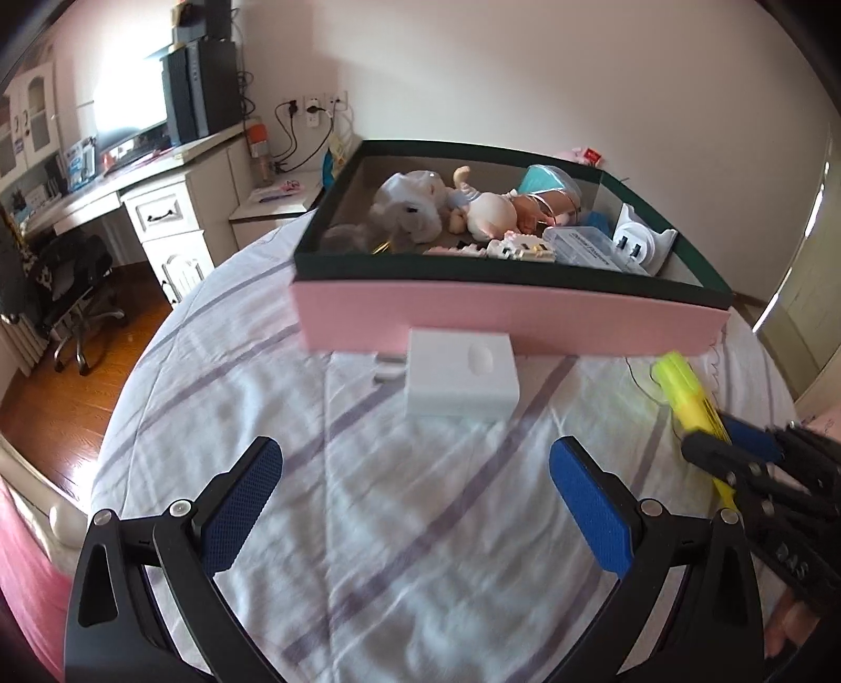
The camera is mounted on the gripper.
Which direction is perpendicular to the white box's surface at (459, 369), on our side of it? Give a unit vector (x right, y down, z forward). (0.05, -0.64, -0.77)
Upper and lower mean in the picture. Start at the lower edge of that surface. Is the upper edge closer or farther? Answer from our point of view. Farther
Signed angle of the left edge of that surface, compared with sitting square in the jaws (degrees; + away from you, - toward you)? -1
